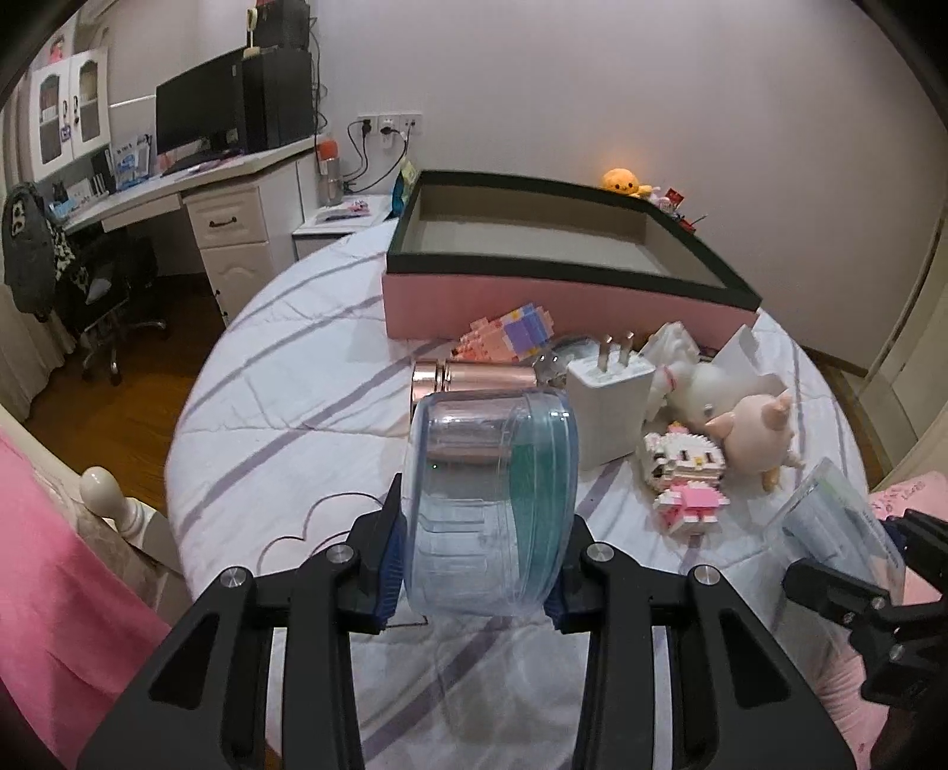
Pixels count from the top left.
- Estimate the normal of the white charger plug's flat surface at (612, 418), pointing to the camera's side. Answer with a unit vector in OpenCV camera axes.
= (0.28, 0.44, -0.85)
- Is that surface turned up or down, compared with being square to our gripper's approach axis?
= down
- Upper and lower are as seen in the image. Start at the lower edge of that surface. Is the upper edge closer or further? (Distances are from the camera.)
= closer
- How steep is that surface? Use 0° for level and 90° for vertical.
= 72 degrees
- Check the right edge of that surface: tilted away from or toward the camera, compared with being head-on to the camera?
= away from the camera
